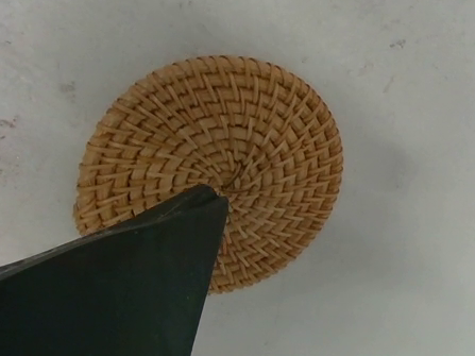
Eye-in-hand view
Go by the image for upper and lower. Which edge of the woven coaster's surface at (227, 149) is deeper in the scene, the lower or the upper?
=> Lower
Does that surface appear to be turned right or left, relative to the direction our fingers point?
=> Right
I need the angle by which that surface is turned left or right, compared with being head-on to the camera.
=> 13° right
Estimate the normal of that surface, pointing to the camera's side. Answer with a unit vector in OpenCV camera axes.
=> [0.23, 0.40, -0.89]
